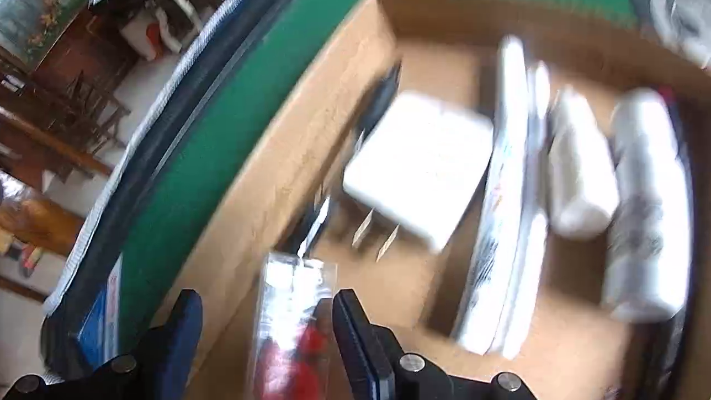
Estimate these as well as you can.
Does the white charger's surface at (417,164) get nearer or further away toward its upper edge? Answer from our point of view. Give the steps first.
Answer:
Normal (right, down, forward): x=-0.27, y=-0.40, z=-0.88
Result: further away
